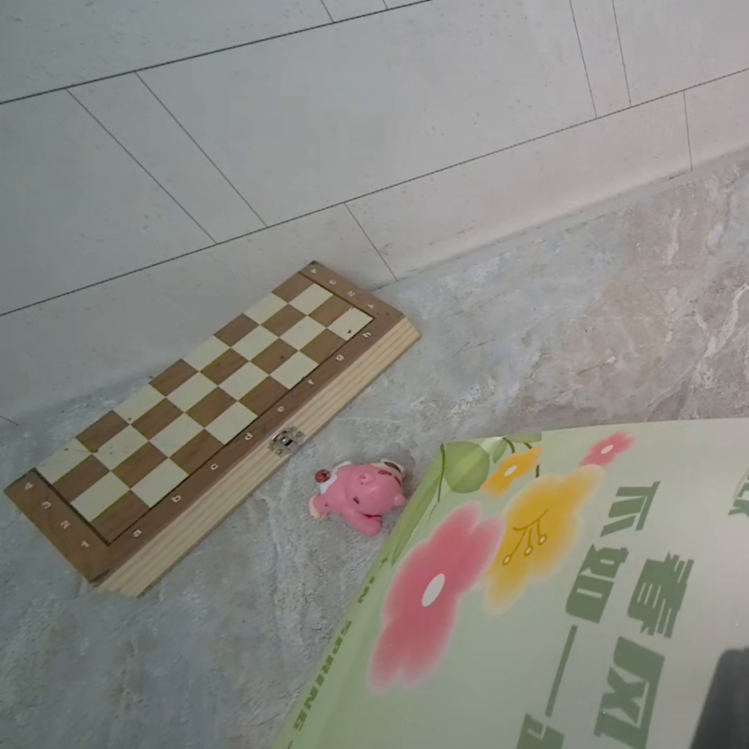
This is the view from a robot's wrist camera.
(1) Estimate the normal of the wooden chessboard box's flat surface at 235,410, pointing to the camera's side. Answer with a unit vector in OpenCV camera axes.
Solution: x=-0.46, y=-0.57, z=-0.68
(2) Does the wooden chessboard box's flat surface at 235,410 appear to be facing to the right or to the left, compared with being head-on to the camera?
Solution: Left.
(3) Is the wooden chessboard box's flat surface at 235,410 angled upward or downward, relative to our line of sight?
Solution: Up.
